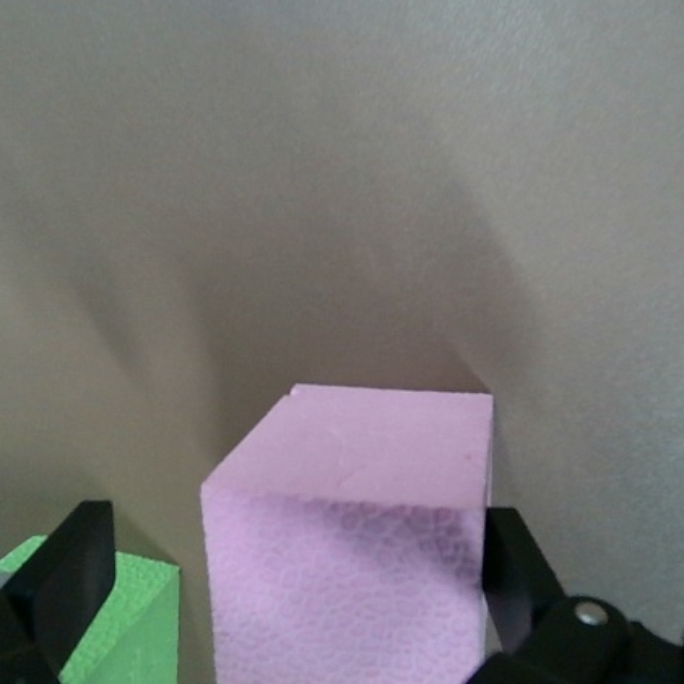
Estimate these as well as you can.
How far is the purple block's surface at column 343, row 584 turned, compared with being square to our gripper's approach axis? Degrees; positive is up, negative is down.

-9

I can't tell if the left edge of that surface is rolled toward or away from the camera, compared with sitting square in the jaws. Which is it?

Away

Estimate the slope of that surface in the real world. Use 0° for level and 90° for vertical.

5°

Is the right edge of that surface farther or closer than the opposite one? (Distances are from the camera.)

Closer

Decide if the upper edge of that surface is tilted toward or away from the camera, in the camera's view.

Toward

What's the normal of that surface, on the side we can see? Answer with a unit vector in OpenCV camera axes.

x=-0.17, y=0.30, z=-0.94

